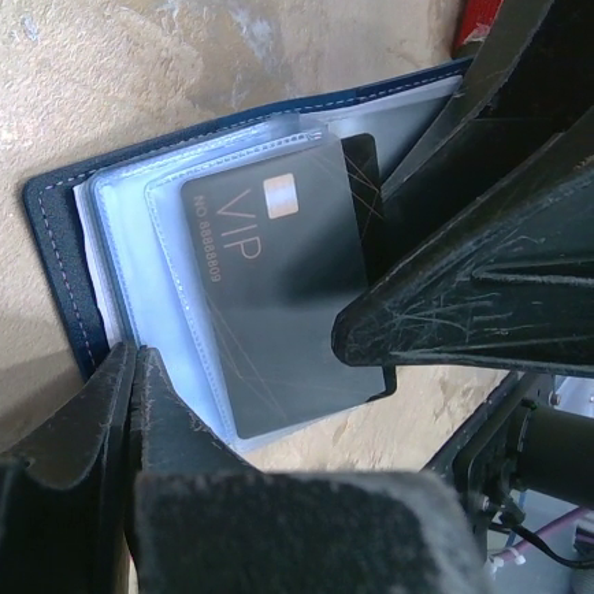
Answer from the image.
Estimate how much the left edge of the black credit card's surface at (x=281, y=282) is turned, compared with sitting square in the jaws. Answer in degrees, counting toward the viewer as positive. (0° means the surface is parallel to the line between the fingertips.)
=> 7
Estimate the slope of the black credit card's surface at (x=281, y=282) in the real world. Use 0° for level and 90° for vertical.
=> 35°
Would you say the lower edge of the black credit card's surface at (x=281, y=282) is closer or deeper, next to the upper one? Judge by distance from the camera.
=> deeper
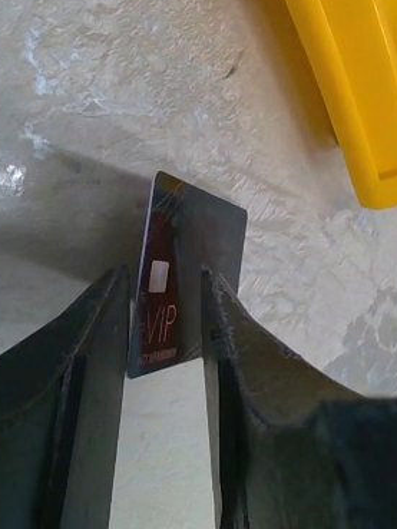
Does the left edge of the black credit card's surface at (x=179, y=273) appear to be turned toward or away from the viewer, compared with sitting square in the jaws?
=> toward
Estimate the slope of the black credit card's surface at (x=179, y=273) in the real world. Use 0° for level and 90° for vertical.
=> 21°
